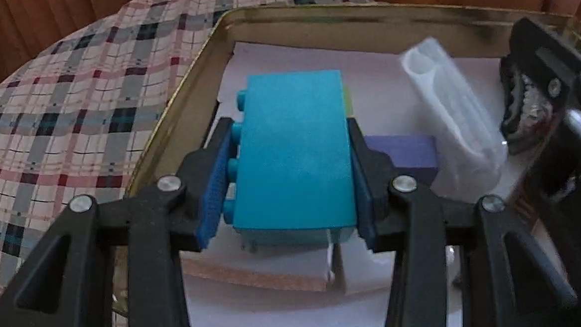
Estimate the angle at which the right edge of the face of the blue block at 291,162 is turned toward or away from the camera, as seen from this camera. 3 deg toward.
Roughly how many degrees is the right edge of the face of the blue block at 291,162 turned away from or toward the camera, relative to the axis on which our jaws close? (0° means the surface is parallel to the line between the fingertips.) 5 deg toward.
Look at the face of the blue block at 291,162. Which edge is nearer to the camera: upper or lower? Lower.
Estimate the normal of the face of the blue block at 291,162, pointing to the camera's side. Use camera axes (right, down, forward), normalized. x=-0.06, y=-0.36, z=-0.93
